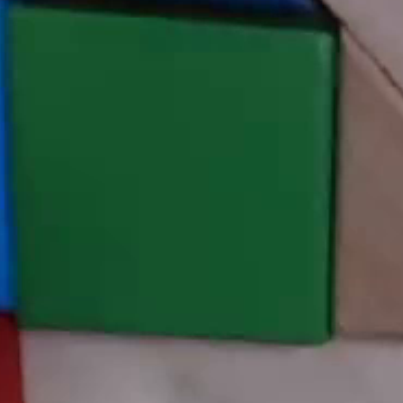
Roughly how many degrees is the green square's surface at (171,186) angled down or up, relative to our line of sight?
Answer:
6° down.
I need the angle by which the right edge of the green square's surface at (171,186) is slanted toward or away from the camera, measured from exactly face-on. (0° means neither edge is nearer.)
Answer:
24° toward.
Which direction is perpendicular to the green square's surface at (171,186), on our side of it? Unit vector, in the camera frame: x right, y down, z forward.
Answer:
[-0.39, 0.11, -0.92]
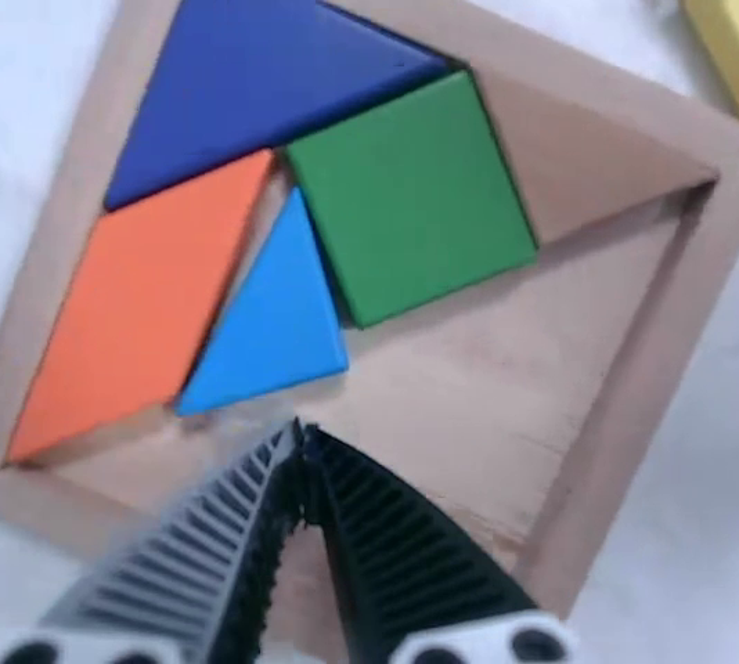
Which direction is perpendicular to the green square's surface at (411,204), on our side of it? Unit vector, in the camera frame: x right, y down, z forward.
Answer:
[0.03, 0.05, -1.00]
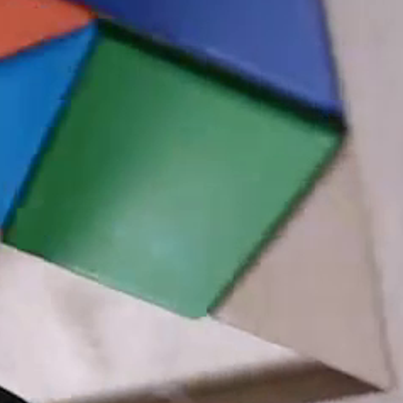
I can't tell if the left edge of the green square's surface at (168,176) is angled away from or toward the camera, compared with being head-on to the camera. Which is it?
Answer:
Toward.
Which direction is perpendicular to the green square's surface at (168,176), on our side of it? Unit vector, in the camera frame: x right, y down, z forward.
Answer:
[0.16, 0.45, -0.88]
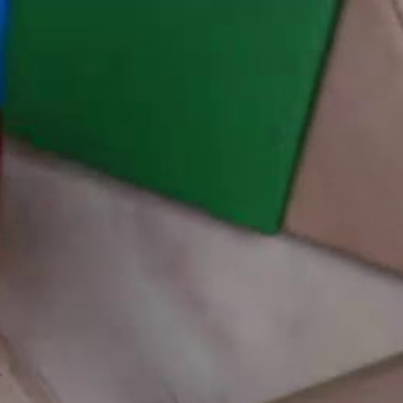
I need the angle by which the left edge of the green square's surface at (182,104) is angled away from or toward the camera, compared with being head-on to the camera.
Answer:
25° away.
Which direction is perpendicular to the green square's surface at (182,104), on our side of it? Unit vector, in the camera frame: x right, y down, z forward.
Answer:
[-0.40, 0.21, -0.89]
